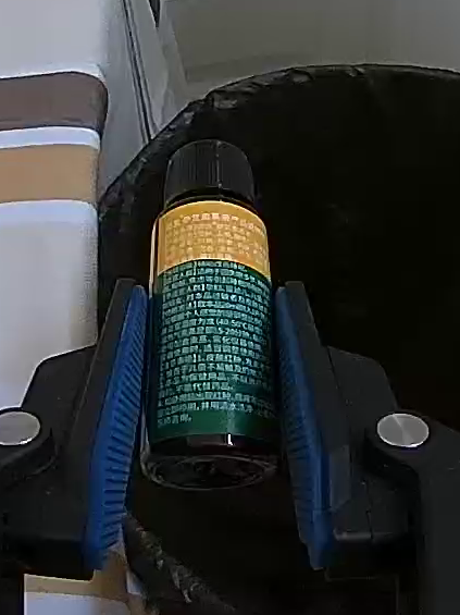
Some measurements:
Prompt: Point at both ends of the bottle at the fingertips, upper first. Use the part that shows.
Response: (208, 139) and (208, 489)

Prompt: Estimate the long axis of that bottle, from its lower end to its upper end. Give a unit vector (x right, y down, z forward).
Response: x=-0.02, y=-0.86, z=0.52

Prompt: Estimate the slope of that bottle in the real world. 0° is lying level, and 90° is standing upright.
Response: 2 degrees

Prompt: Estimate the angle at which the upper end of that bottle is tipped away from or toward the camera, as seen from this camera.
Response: 33 degrees away

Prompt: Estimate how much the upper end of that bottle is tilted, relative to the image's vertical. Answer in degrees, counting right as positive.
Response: 0

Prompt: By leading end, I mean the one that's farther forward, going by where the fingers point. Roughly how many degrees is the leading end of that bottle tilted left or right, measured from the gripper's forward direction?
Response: 0 degrees

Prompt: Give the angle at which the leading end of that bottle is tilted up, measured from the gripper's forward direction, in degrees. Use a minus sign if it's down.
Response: 29

